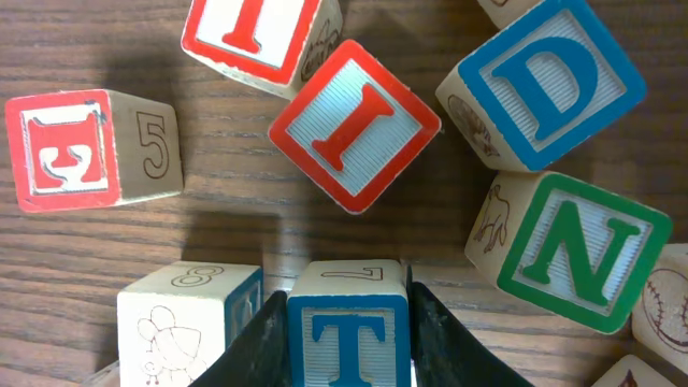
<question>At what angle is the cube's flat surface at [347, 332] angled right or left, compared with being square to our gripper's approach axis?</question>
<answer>Left by 5 degrees</answer>
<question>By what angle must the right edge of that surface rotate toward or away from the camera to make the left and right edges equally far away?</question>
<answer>Turn it away from the camera by 4 degrees</answer>
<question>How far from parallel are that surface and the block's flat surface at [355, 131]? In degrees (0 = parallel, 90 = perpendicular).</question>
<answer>3 degrees</answer>
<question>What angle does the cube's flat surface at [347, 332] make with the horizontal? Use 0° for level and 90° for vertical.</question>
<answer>3 degrees</answer>
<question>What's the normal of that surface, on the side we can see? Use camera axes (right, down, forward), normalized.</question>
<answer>x=-0.08, y=0.03, z=-1.00</answer>
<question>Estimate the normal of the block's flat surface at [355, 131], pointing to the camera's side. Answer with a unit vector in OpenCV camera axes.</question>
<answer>x=-0.10, y=0.07, z=-0.99</answer>
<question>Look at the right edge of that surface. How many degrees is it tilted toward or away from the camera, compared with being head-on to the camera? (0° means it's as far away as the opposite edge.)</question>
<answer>Toward the camera by 4 degrees</answer>
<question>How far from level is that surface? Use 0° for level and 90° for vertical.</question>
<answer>0 degrees</answer>
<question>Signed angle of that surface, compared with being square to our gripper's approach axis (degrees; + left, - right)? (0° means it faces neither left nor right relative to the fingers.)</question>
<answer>7</answer>
